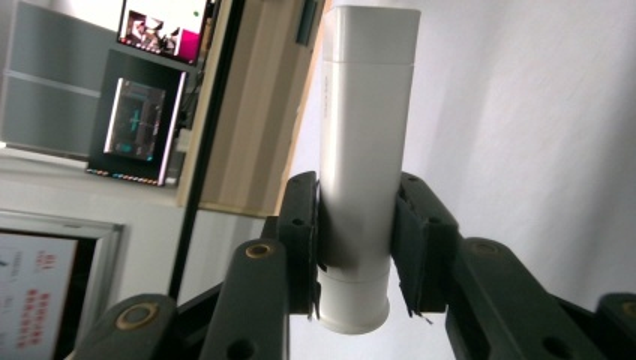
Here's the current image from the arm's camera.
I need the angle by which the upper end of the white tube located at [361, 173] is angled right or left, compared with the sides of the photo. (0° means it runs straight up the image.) 5° right
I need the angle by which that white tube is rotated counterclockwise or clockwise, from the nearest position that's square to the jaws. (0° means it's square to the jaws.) 3° clockwise
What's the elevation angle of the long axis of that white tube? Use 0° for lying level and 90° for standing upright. 14°
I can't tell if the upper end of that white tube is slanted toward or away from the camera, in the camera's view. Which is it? toward
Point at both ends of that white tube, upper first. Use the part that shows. [377, 7] and [345, 333]
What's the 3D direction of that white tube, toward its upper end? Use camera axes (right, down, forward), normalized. [0.05, -0.95, -0.31]
